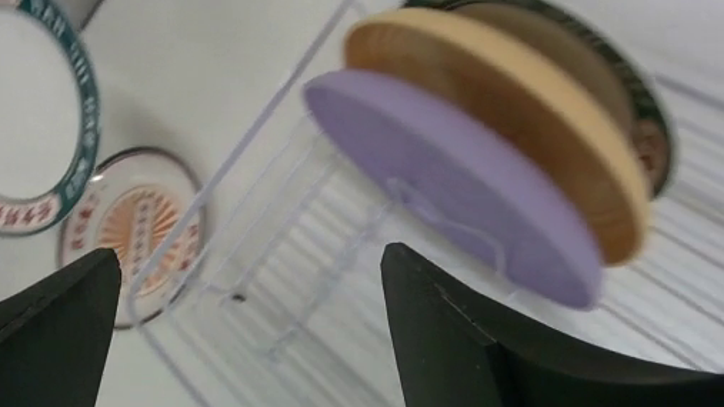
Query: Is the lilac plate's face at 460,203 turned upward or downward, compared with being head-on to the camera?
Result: Downward
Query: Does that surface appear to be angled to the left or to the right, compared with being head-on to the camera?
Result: To the left
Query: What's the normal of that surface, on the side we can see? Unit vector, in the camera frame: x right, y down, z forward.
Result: x=-0.63, y=0.77, z=-0.11
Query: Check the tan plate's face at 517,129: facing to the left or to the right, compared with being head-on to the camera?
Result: To the left
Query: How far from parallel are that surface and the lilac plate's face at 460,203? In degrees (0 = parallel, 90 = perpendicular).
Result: 9°
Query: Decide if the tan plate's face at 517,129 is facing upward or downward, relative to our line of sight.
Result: Downward
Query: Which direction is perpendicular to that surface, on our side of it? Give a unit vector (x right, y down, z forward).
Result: x=-0.67, y=0.71, z=-0.24
